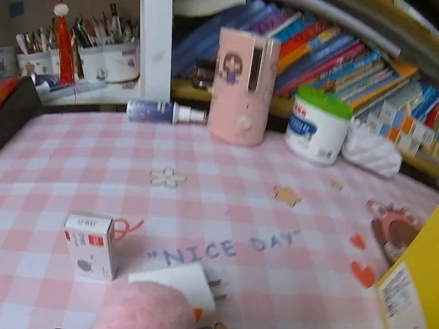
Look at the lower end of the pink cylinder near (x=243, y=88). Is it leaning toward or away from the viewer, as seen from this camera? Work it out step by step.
Ends: lower (x=233, y=143); upper (x=251, y=33)
Axis, upper to lower (right, down, forward): [-0.18, 0.85, 0.50]
Result: away
